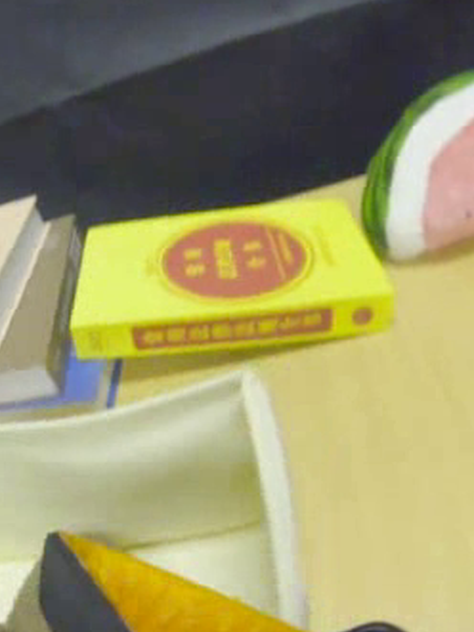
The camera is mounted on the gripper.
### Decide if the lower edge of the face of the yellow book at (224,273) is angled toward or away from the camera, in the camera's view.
Toward.

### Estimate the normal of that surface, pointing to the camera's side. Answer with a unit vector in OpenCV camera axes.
(-0.04, -0.73, -0.68)

